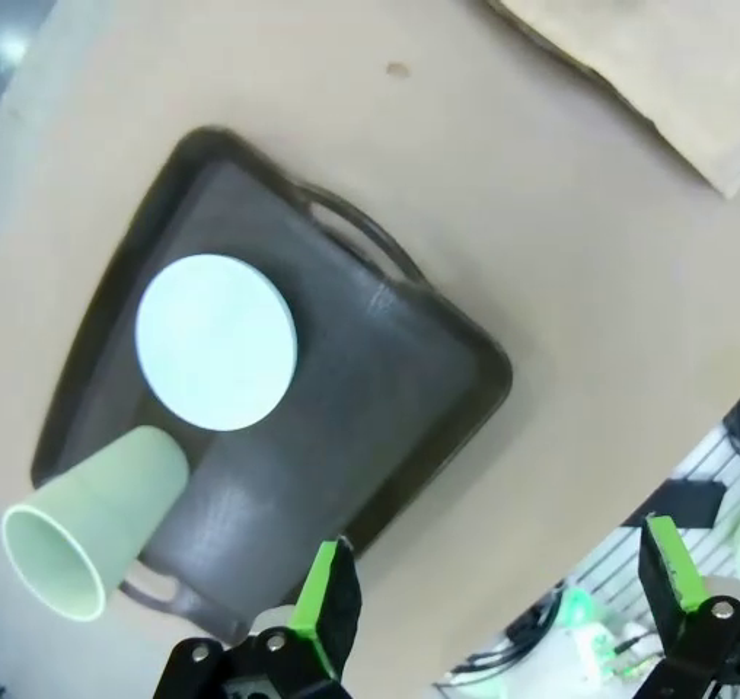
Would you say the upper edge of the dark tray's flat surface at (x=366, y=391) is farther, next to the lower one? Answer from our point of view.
No
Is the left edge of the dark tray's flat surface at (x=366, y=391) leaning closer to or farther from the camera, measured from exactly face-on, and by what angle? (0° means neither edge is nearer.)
Farther from the camera by 10 degrees
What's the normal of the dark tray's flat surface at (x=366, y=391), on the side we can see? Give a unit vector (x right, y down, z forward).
x=-0.15, y=0.26, z=-0.95
